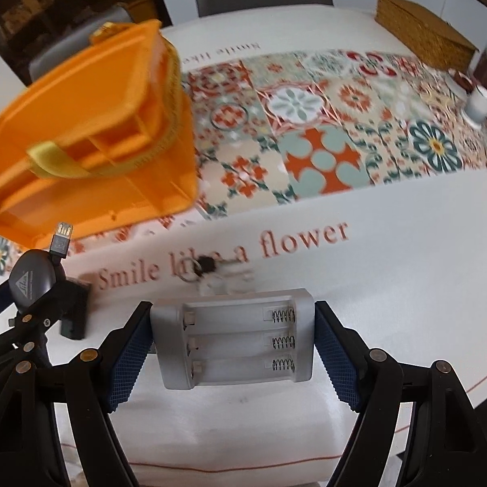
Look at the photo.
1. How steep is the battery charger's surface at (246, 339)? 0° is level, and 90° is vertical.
16°.
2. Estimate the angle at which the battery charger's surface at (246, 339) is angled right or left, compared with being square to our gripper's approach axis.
Left by 1°.
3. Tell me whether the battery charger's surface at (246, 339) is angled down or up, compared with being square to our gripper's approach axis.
Up.
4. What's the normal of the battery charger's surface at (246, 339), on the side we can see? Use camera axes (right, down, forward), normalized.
(0.02, -0.05, -1.00)
